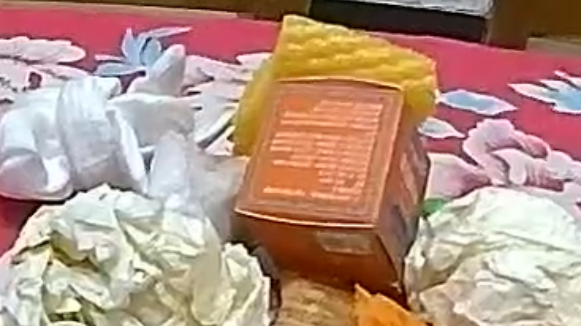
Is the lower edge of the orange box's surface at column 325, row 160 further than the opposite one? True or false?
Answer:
false
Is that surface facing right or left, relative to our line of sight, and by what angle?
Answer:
18 deg left
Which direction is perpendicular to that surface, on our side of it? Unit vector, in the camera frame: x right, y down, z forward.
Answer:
[-0.29, -0.49, -0.82]
